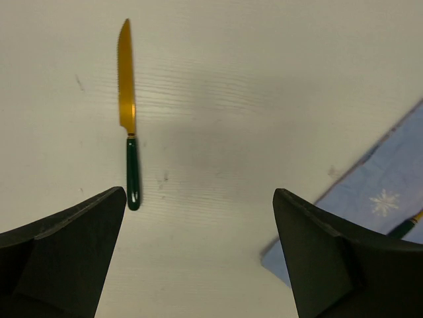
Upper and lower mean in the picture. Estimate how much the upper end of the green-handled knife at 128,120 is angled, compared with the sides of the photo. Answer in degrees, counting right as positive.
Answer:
-4
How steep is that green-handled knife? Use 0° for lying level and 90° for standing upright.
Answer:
3°.
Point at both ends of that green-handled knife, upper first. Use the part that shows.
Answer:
122,18 and 134,210
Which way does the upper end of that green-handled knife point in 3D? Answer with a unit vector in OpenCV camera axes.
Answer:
(-0.01, -0.98, -0.17)
